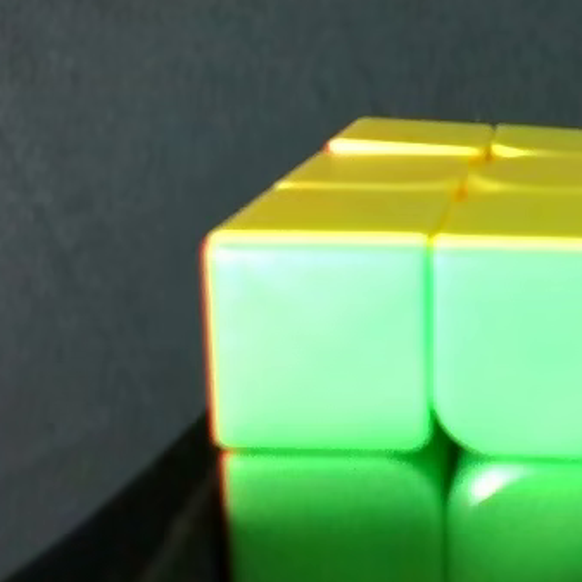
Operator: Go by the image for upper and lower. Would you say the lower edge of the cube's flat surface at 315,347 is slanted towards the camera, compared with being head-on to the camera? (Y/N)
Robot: N
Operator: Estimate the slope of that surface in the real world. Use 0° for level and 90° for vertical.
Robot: 4 degrees.
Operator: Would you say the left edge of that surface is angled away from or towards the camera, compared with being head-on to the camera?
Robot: Away.
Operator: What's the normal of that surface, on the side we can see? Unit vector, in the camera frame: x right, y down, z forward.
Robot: (-0.23, 0.31, -0.92)
